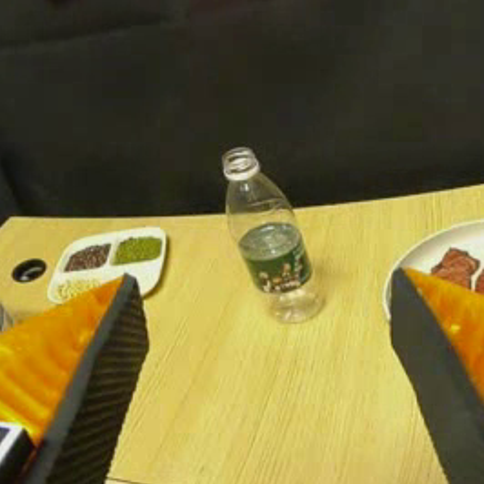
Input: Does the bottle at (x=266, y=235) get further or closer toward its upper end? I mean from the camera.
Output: Closer.
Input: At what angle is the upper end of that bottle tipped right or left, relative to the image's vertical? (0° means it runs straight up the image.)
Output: Left by 22 degrees.
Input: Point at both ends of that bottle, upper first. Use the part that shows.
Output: (x=232, y=149) and (x=302, y=320)
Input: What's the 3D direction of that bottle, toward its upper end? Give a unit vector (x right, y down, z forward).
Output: x=-0.30, y=-0.82, z=-0.49
